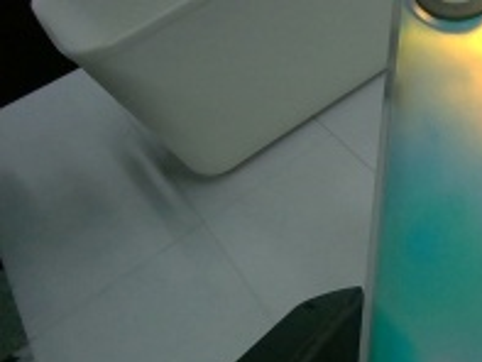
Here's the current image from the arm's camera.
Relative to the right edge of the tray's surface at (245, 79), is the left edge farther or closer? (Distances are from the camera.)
Closer.

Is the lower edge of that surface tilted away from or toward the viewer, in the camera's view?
Away.

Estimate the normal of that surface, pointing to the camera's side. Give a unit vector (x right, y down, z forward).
[0.32, 0.55, -0.77]

